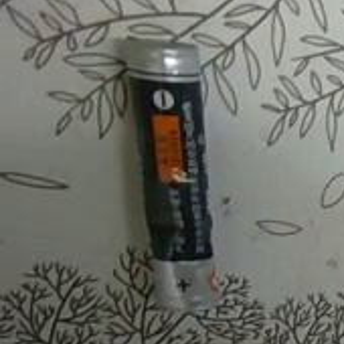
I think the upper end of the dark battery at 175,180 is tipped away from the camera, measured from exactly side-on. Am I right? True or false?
False

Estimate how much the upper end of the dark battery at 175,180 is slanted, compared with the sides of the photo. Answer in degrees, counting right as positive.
-6

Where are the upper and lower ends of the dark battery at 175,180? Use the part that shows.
161,41 and 188,309

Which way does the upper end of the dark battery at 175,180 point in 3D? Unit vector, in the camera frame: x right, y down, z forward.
x=-0.04, y=-0.97, z=-0.24

